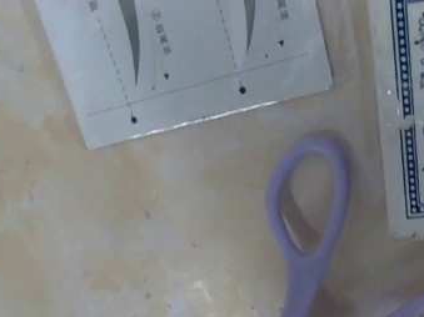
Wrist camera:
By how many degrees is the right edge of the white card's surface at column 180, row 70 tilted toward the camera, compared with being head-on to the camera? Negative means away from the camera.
26
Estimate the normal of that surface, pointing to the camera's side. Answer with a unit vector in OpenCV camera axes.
(-0.39, 0.12, -0.91)
